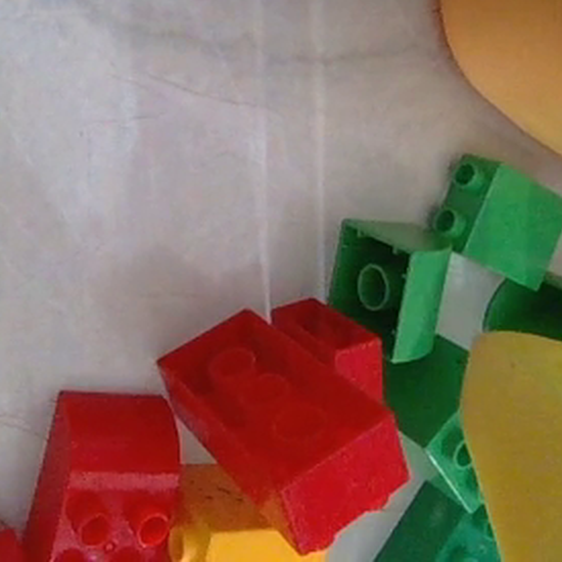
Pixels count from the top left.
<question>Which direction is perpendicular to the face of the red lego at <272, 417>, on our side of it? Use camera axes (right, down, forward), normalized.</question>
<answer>(-0.25, -0.83, -0.49)</answer>
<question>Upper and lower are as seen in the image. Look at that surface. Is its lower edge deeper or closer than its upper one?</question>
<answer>Closer.</answer>
